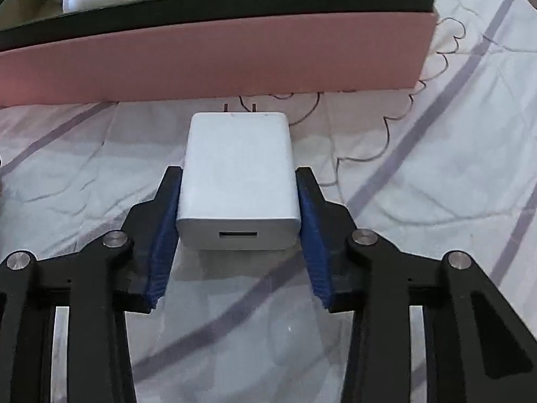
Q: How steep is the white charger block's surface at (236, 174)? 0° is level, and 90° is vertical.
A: 14 degrees.
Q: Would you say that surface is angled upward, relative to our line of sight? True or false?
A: True.
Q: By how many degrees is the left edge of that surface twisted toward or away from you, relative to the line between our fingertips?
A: 4 degrees away.
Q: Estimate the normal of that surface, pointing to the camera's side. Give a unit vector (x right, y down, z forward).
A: (0.01, -0.55, -0.84)
